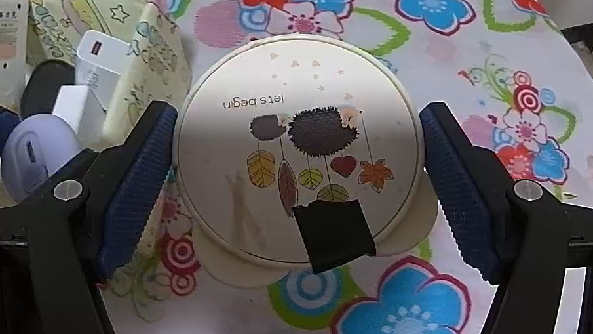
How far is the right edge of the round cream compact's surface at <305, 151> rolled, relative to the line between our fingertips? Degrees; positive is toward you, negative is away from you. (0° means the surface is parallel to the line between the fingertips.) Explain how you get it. Normal (right, down, forward): [-0.03, -0.24, -0.97]
Line between the fingertips: [1.00, 0.00, 0.00]
Result: 1
